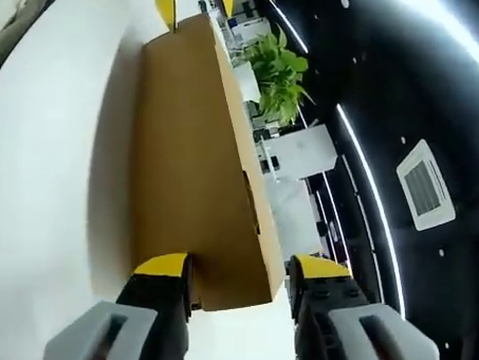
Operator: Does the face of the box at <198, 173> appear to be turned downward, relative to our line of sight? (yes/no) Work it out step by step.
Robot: Normal (right, down, forward): x=-0.31, y=-0.29, z=-0.91
Result: no
